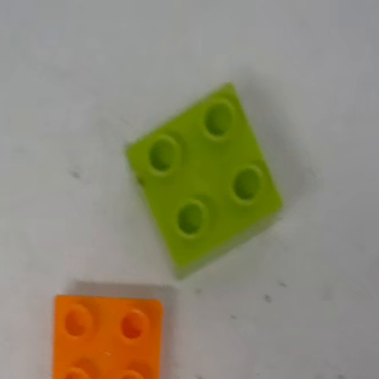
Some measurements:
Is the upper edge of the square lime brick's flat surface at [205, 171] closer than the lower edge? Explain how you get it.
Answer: Normal (right, down, forward): (0.01, -0.28, -0.96)
Result: No
